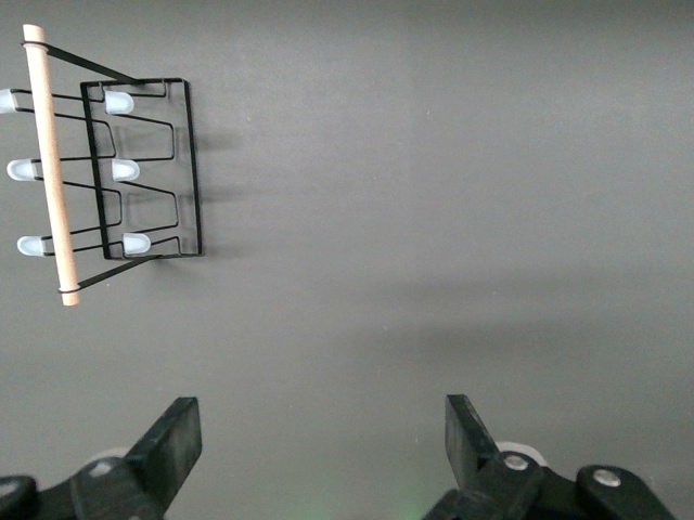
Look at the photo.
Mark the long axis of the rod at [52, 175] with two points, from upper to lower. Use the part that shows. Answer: [30, 24] and [70, 305]
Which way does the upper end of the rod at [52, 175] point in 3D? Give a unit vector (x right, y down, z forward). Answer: x=0.01, y=-0.98, z=-0.20
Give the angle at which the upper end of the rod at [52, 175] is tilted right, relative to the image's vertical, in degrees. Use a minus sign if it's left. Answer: -8
